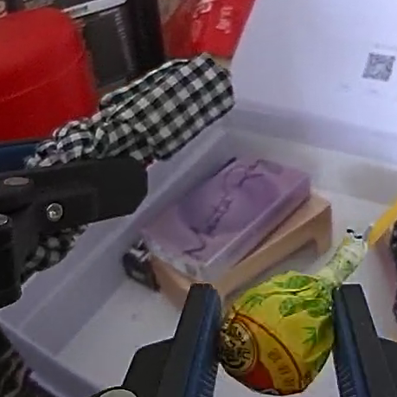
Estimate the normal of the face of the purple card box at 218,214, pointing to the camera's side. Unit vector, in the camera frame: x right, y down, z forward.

x=-0.21, y=-0.78, z=-0.60

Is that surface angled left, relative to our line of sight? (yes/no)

Yes.

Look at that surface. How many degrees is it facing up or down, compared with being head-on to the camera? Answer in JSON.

{"direction": "up", "degrees": 50}

